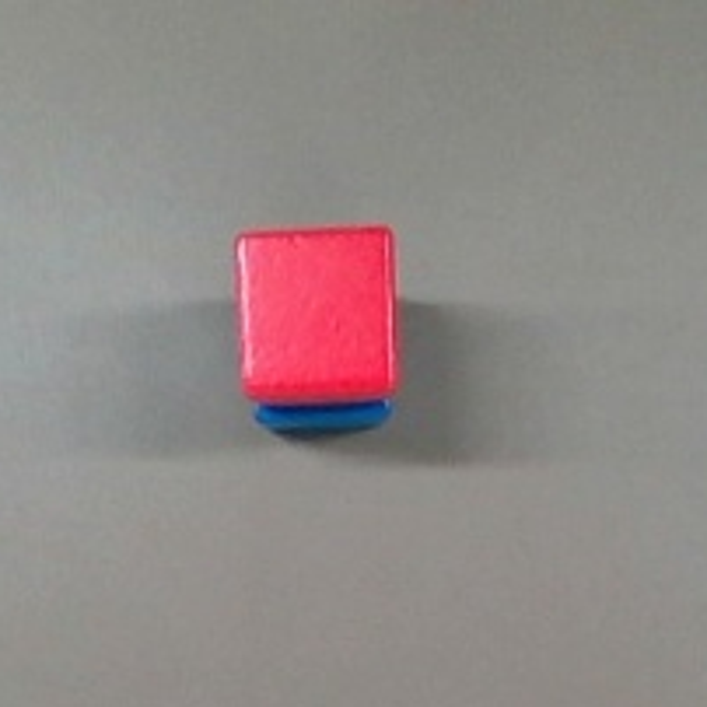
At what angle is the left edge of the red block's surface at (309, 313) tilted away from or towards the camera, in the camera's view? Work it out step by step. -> Normal (right, down, forward): [-0.06, -0.05, -1.00]
Result: 5° away from the camera.
